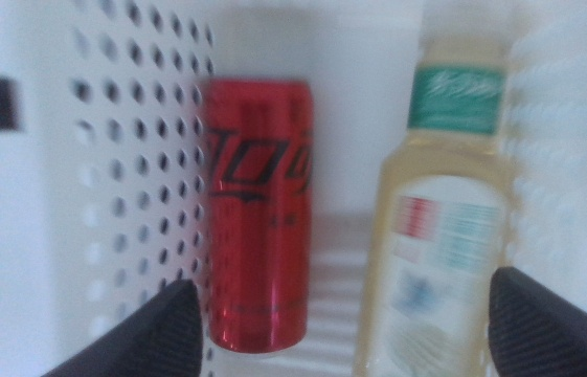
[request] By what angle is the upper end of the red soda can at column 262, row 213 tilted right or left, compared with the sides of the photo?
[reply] Right by 2 deg
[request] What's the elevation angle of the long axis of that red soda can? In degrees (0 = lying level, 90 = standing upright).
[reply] 3 deg
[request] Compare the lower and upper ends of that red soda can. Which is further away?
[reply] The lower end
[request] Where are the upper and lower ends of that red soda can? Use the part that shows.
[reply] column 265, row 79 and column 258, row 352
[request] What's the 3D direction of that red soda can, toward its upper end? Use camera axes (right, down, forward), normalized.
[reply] [0.04, -0.98, -0.17]
